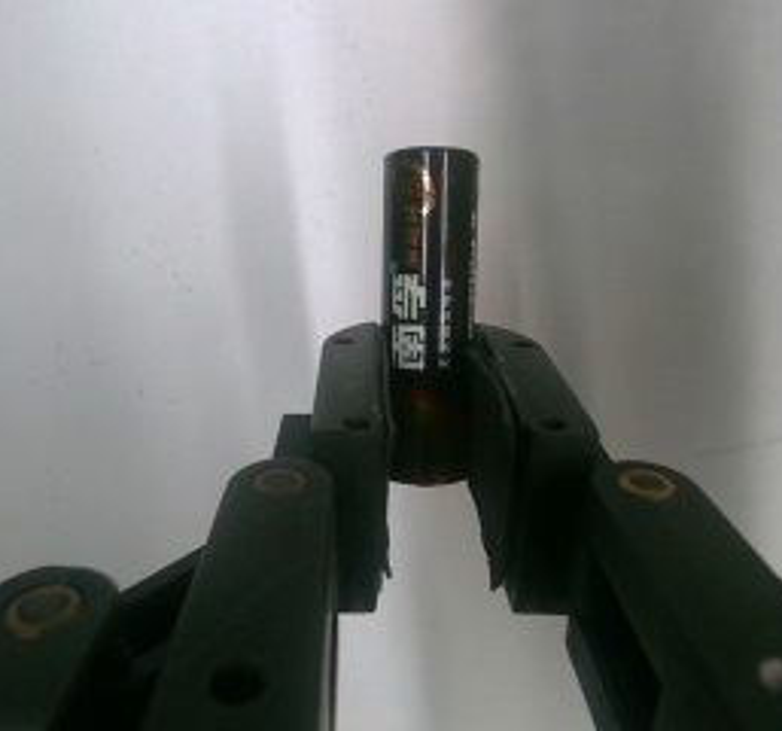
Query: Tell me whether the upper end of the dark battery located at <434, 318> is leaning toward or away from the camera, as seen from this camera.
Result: Toward
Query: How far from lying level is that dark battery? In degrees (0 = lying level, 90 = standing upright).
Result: 14°
